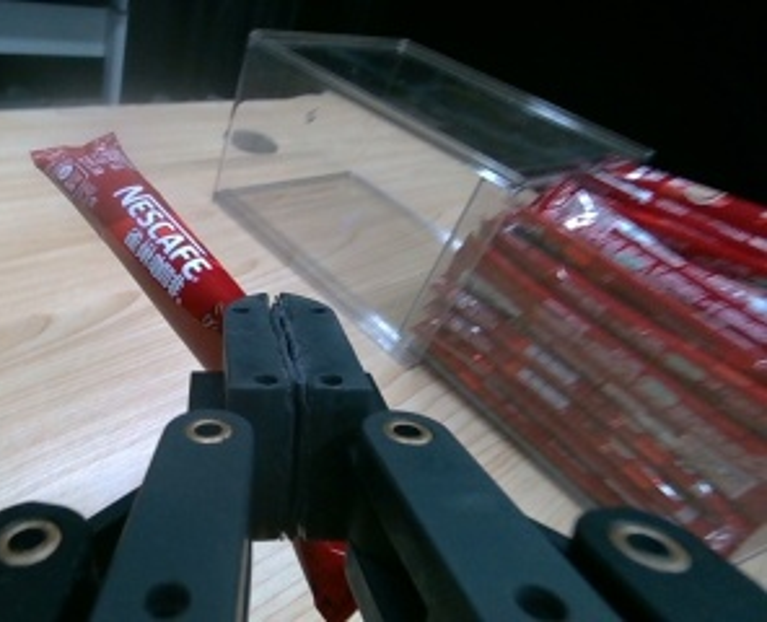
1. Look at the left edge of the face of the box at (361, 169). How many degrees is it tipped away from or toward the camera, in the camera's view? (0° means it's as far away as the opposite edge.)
39 degrees away
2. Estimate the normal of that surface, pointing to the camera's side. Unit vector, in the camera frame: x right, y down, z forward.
x=-0.60, y=0.25, z=-0.76
